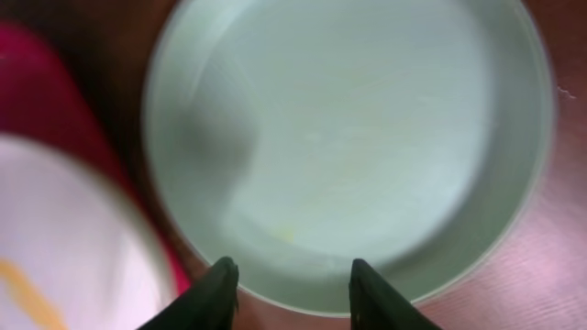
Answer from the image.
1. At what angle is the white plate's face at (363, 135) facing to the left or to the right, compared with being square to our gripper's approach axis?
Left by 7 degrees.
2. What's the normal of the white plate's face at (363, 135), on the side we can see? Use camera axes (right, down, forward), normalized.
x=-0.12, y=0.15, z=-0.98
